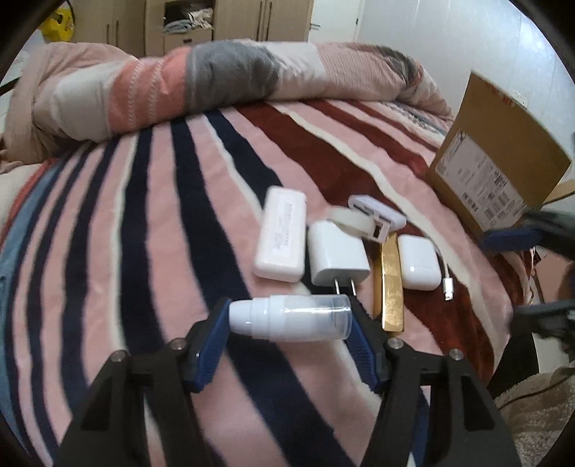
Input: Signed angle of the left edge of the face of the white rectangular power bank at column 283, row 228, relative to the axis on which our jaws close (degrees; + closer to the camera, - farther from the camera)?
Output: 6
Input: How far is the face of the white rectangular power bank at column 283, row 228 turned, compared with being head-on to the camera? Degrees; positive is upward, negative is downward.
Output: 39
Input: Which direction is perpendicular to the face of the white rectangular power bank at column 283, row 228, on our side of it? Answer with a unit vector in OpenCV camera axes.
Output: (0.11, -0.61, -0.78)
